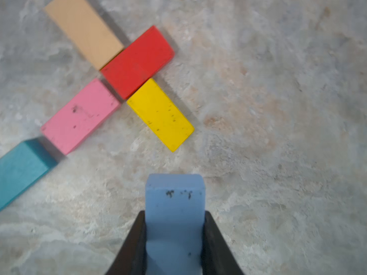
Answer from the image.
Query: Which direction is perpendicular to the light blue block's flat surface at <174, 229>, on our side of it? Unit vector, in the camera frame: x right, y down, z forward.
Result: (0.11, 0.13, -0.99)
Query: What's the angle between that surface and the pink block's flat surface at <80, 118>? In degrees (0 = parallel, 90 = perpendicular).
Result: 6 degrees
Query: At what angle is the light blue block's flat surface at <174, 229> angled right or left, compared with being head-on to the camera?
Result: right by 4 degrees
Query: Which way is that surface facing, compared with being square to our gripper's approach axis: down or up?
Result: up
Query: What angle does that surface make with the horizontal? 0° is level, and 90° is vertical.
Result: 7 degrees
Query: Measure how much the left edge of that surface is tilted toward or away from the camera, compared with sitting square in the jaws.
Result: toward the camera by 4 degrees
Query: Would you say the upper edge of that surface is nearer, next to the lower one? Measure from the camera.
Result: yep
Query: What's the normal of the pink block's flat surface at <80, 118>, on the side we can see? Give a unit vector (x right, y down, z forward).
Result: (0.21, 0.12, -0.97)
